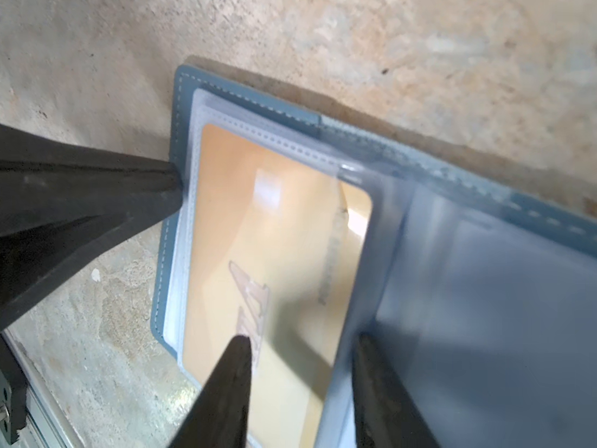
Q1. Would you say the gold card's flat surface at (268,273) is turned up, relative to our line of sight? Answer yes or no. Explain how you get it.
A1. Normal (right, down, forward): x=-0.59, y=0.25, z=-0.77
Result: no

